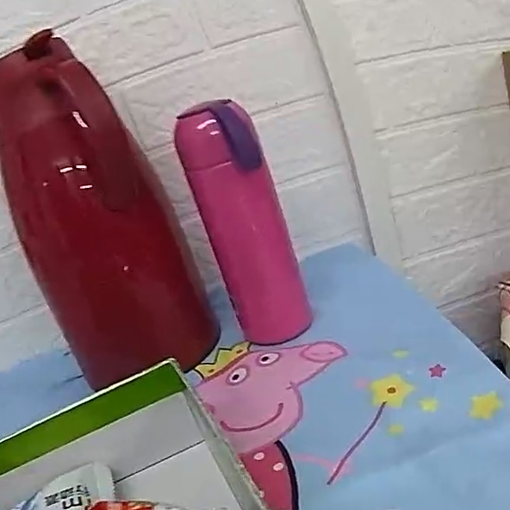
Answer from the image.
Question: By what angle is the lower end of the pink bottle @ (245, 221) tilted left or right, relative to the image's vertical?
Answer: Right by 19 degrees.

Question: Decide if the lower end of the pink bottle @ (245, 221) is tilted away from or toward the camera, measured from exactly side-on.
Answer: Away from the camera.

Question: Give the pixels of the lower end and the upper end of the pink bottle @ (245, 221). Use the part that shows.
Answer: (284, 341) and (202, 103)

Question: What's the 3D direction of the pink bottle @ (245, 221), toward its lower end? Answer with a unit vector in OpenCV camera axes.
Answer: (0.29, 0.87, 0.39)

